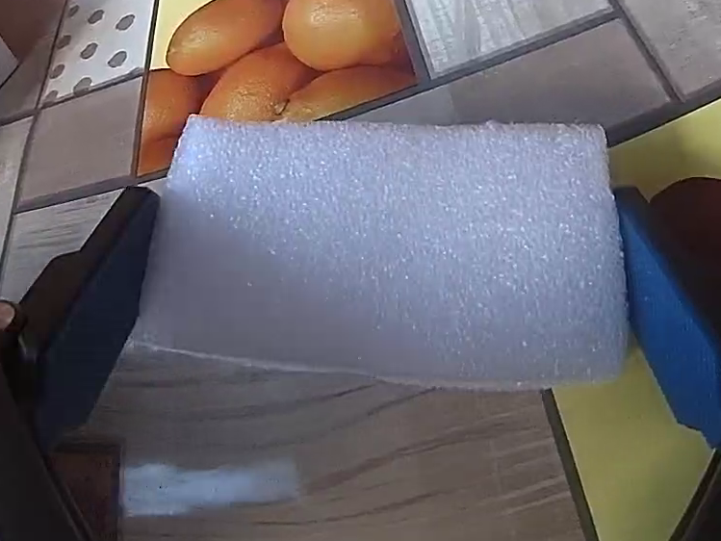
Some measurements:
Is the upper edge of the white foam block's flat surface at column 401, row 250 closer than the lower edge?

nope

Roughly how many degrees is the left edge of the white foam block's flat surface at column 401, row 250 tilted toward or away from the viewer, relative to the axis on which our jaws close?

away from the viewer by 7 degrees

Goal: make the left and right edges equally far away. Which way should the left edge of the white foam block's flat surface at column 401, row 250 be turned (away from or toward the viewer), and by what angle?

turn it toward the viewer by 5 degrees

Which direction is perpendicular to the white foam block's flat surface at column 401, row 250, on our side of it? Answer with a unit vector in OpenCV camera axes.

(-0.15, -0.17, -0.97)

